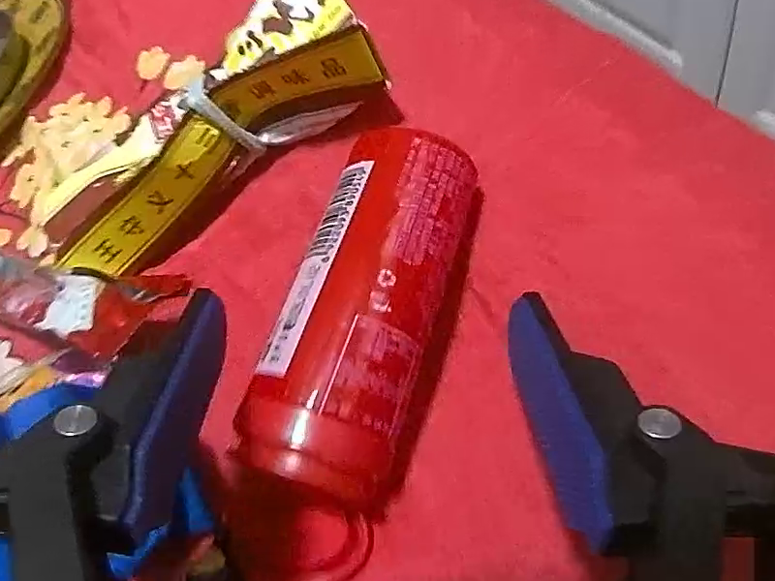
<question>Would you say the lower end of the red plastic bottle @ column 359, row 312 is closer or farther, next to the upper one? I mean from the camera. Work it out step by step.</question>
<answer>Ends: lower column 296, row 492; upper column 420, row 130
Axis, upper to lower (right, down, forward): (-0.28, 0.88, -0.39)
Result: Closer.</answer>
